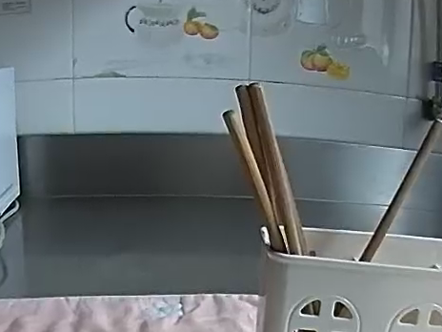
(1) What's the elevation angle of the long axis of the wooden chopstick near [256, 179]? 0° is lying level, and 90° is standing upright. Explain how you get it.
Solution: Ends: upper [228, 110]; lower [281, 249]
Axis, lower to upper (right, down, forward): x=-0.34, y=-0.82, z=-0.45
Up: x=0.05, y=-0.98, z=-0.18
Result: 61 degrees
